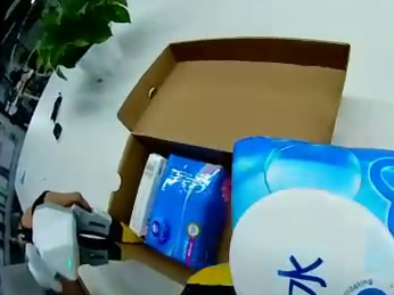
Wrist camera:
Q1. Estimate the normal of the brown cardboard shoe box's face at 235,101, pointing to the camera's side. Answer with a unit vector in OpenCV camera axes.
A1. [-0.45, -0.50, -0.74]

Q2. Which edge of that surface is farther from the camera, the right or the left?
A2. Left

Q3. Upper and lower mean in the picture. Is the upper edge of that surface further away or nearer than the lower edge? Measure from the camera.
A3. Further away

